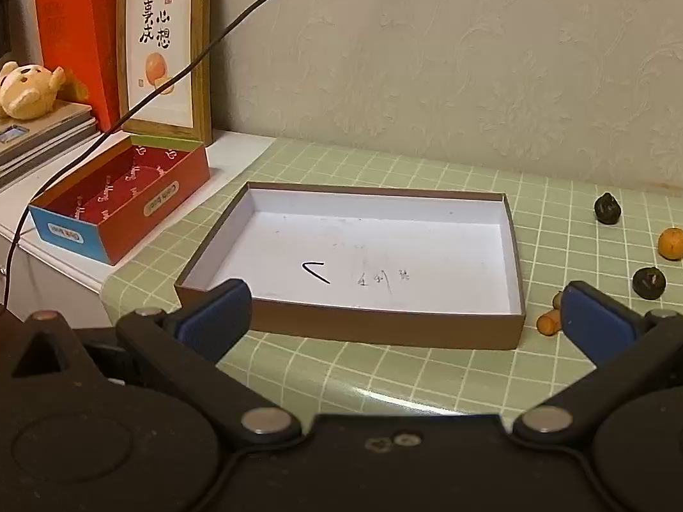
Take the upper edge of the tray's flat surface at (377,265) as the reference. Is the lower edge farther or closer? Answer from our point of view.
closer
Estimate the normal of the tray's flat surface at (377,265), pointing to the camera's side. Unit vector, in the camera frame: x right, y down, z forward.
[-0.07, -0.78, -0.62]
